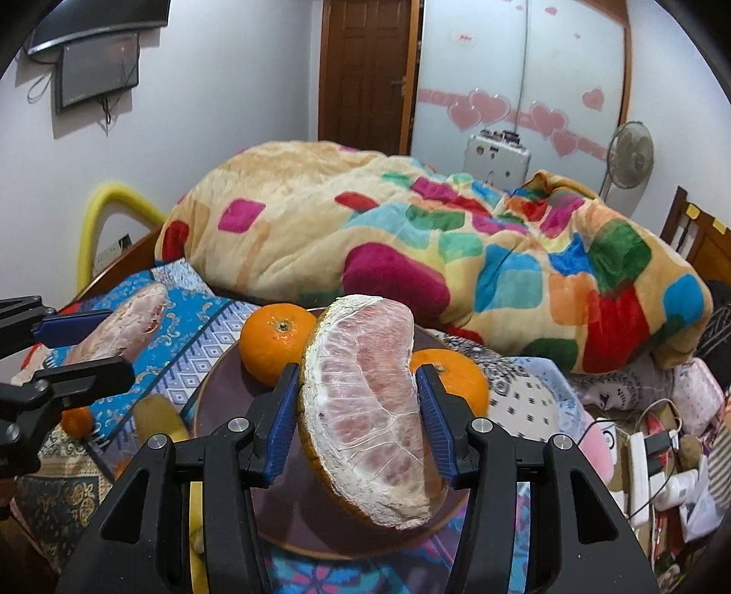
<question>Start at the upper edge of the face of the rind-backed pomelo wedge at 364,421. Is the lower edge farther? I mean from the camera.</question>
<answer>No.</answer>
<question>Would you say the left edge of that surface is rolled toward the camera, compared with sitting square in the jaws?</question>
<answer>Yes.</answer>
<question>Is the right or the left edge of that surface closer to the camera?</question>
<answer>Left.</answer>
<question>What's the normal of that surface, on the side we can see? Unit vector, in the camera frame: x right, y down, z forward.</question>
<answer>[0.21, -0.70, -0.68]</answer>
